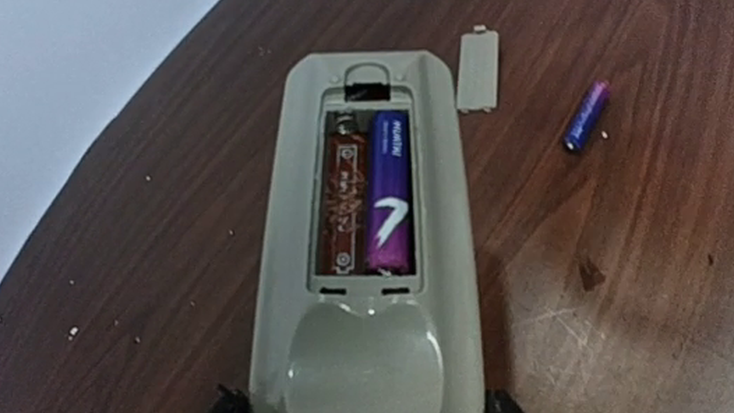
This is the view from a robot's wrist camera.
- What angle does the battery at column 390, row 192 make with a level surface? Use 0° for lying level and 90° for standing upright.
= 2°
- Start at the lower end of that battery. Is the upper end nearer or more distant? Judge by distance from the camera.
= more distant
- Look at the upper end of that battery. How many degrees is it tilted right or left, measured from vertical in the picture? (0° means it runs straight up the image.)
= 1° left
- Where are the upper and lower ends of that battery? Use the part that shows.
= column 388, row 110 and column 390, row 274
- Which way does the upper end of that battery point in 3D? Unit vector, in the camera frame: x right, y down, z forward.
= [0.01, -0.88, 0.47]
